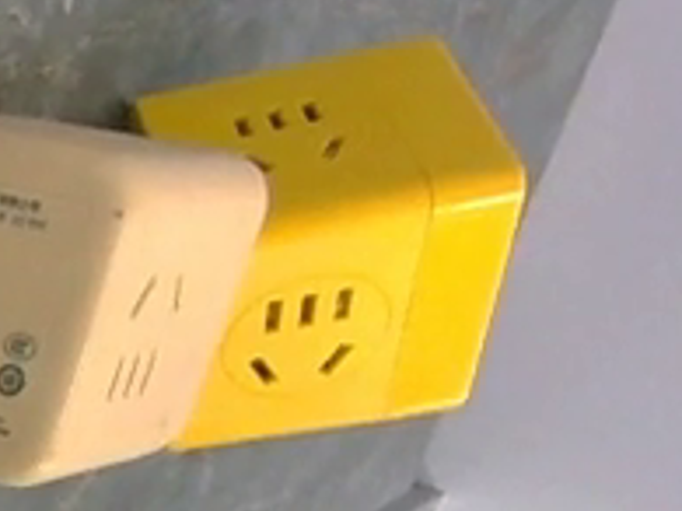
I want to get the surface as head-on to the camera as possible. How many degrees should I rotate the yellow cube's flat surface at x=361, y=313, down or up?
Turn it 38° up
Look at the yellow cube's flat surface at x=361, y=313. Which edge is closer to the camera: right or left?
Left
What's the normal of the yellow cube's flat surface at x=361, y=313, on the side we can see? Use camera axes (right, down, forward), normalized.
x=0.26, y=0.57, z=-0.78
